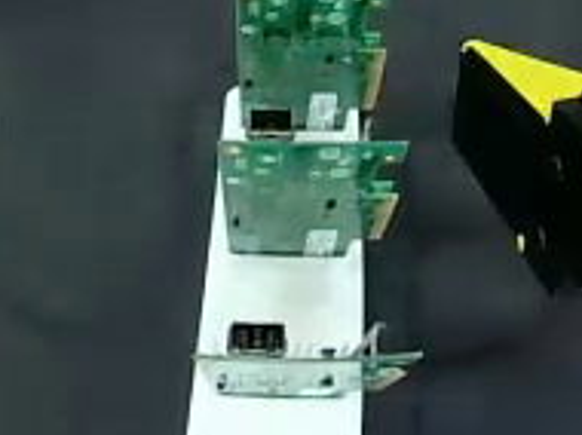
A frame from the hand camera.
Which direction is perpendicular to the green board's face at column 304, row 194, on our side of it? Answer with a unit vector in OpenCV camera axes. x=-0.01, y=0.92, z=-0.39
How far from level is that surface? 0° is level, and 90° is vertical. 89 degrees.
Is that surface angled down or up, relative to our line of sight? Down.
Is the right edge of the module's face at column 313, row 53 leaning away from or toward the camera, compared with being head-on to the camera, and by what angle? 0 degrees.
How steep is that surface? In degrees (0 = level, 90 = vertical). 90 degrees.
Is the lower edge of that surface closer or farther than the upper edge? Farther.
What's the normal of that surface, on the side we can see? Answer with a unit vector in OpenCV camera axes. x=-0.03, y=0.93, z=-0.38
